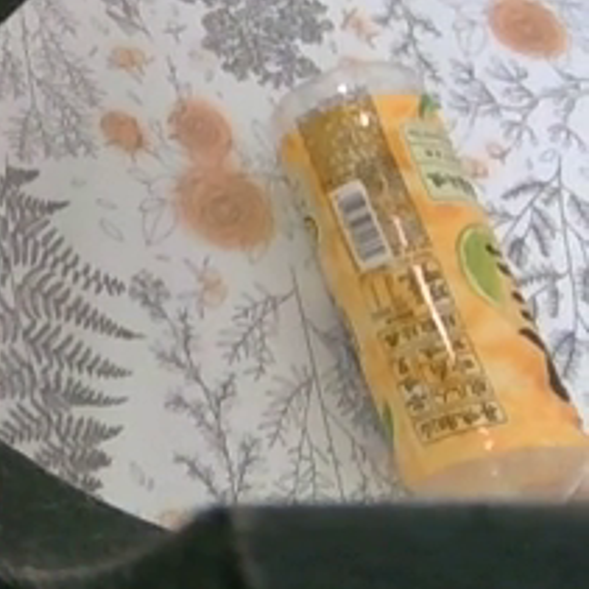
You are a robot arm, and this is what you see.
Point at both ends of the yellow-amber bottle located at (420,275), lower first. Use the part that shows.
(507,503) and (342,67)
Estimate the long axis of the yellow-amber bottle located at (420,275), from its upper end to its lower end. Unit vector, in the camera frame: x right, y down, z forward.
(0.23, 0.91, -0.34)
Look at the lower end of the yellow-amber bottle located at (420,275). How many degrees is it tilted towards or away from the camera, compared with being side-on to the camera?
Towards the camera by 20°
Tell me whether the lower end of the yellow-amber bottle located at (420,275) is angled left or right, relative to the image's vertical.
Right
